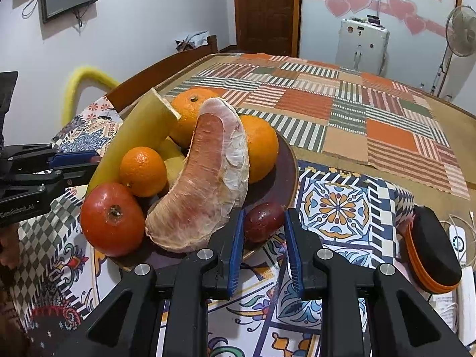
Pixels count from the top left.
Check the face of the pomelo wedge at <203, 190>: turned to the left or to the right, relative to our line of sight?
To the left.
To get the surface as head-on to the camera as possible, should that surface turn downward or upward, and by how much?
Turn it downward by 4°.
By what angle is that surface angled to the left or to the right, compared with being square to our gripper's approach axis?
To the left by 10°.
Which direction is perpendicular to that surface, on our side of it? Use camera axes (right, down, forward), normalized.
[-0.26, -0.12, -0.96]
